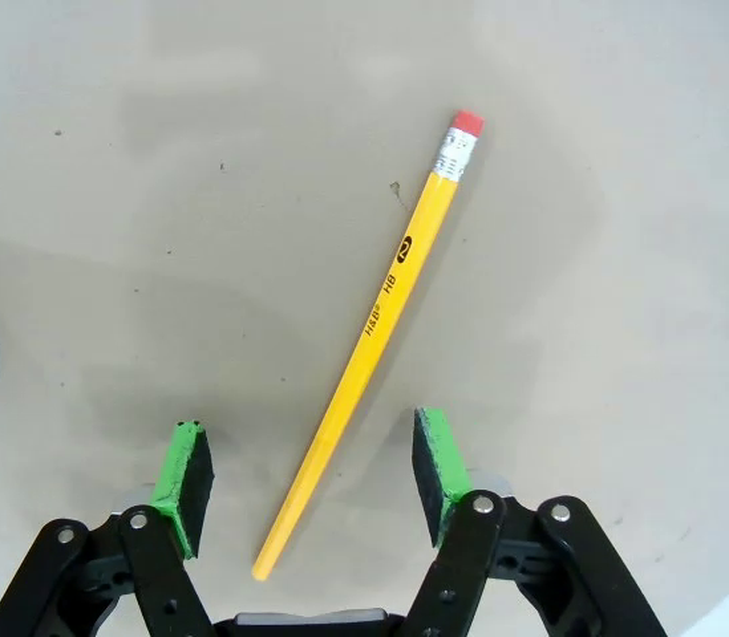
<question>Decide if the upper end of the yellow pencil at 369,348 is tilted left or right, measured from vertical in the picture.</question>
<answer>right</answer>
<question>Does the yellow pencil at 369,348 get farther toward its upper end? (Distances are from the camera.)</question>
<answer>nope</answer>
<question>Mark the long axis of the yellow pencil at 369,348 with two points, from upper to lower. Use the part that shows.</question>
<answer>472,113 and 256,578</answer>
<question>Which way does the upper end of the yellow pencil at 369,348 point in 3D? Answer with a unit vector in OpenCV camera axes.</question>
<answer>x=0.37, y=-0.84, z=-0.39</answer>
